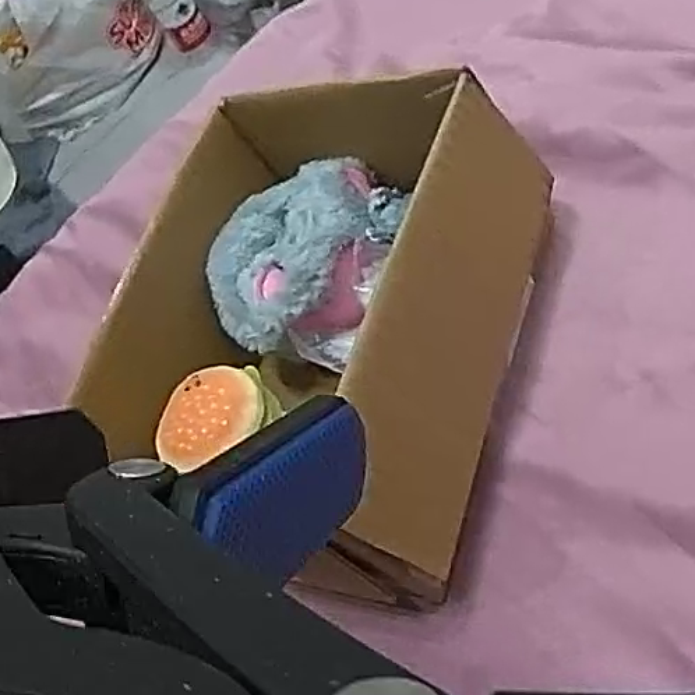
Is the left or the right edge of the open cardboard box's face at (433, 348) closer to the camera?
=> the left edge
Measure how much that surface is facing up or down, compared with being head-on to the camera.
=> 5° up
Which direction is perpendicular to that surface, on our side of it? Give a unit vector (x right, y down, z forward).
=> [0.69, -0.05, -0.72]
